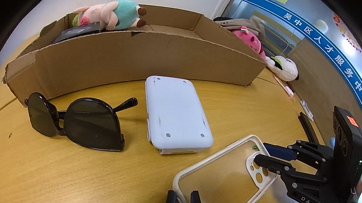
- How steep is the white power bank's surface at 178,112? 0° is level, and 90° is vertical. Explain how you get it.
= Normal (right, down, forward): [0.29, -0.69, -0.66]
Up: [0.31, -0.68, -0.66]
Result: 1°
